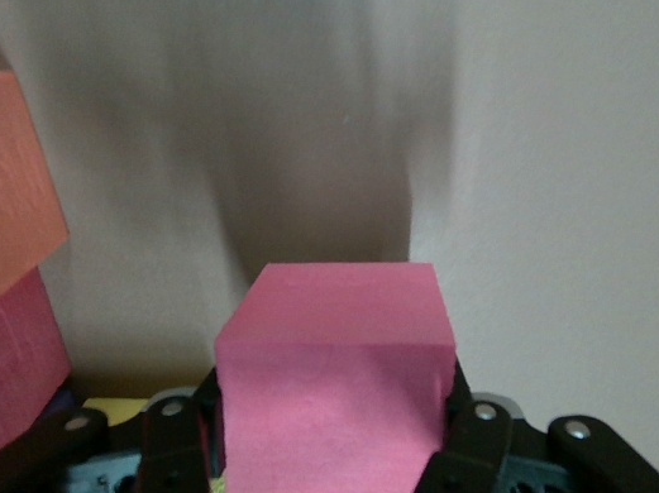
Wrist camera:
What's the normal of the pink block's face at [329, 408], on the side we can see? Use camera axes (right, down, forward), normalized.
x=-0.10, y=0.28, z=-0.95

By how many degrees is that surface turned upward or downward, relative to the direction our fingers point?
5 degrees down

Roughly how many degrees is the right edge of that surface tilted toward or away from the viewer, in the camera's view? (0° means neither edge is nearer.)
6 degrees toward

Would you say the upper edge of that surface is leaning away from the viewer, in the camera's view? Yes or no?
No

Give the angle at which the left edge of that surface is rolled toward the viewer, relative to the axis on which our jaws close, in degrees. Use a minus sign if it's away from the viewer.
-1

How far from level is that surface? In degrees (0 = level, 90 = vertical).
11 degrees

